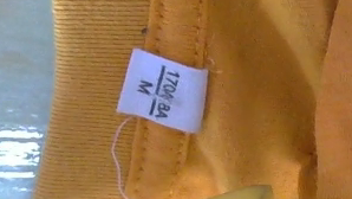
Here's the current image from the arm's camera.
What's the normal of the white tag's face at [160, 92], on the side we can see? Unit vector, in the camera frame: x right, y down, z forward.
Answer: x=-0.18, y=0.37, z=-0.91
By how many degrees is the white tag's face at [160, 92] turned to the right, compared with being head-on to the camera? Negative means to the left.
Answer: -13
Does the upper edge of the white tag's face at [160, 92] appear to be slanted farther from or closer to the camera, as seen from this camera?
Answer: Closer.
